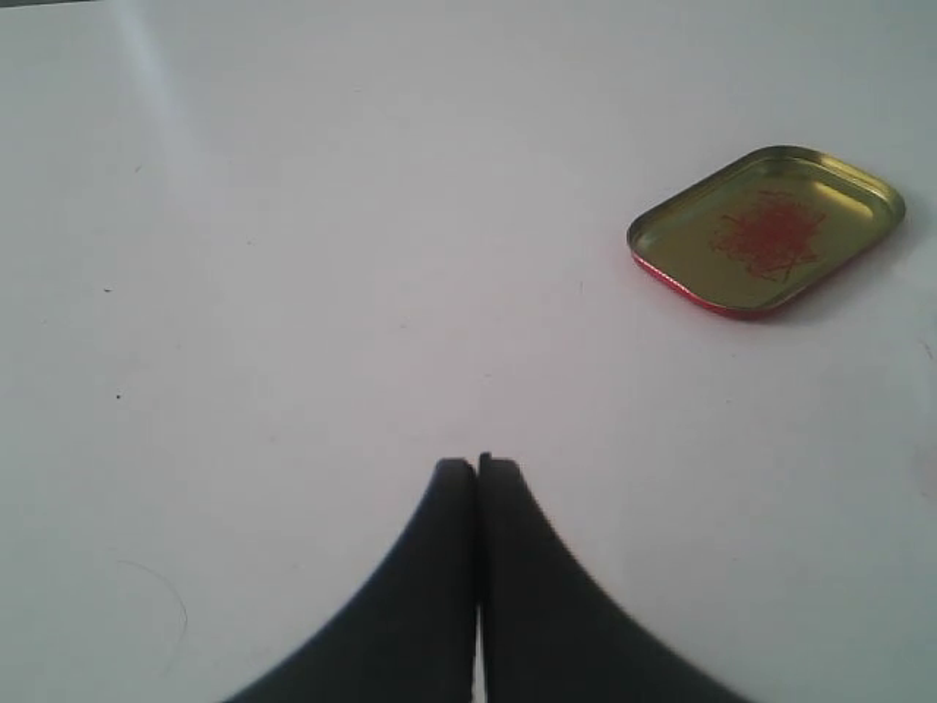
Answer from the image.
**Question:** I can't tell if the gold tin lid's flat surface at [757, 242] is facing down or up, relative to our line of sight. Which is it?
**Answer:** Up.

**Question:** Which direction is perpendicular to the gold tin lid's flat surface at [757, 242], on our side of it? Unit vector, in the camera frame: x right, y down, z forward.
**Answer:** [-0.05, -0.69, -0.72]

